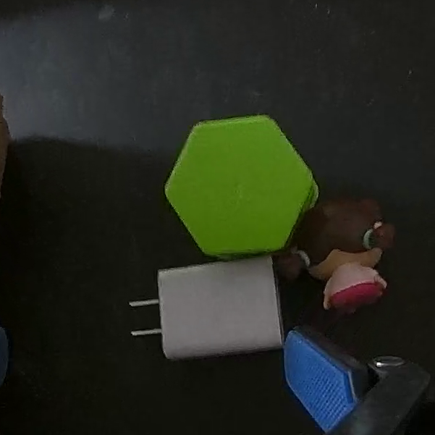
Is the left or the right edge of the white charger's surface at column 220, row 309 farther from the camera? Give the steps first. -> Normal (right, down, forward): [-0.20, -0.27, -0.94]
Result: The left edge
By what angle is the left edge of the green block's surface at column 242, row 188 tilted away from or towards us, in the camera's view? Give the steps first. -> Normal (right, down, forward): [-0.17, -0.06, -0.98]
Result: 7° away from us
